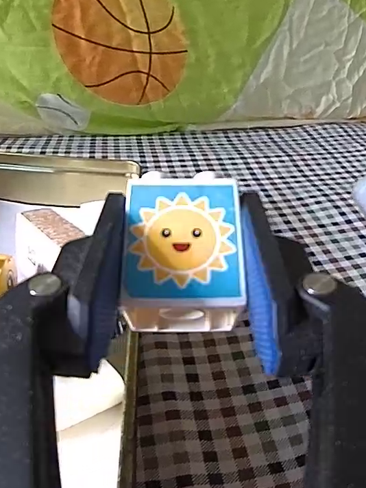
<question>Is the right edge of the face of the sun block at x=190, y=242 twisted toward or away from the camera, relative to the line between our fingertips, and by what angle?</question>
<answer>0°</answer>
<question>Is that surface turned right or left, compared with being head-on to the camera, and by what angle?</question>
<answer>2° right</answer>
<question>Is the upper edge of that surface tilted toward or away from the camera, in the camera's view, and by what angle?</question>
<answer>17° away</answer>
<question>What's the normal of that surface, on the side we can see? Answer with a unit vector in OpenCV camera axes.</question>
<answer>x=0.02, y=-0.29, z=-0.96</answer>
